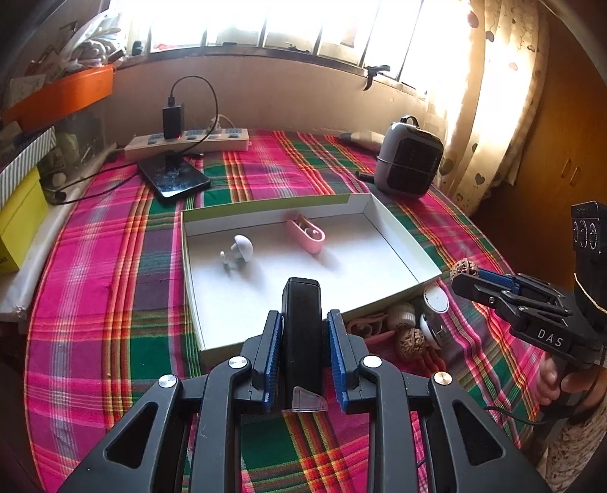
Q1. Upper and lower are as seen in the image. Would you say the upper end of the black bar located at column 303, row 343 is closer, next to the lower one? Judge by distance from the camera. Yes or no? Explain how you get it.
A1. Ends: upper column 303, row 277; lower column 304, row 408
Axis, lower to upper (right, down, forward): [-0.01, -0.81, 0.59]
Result: no

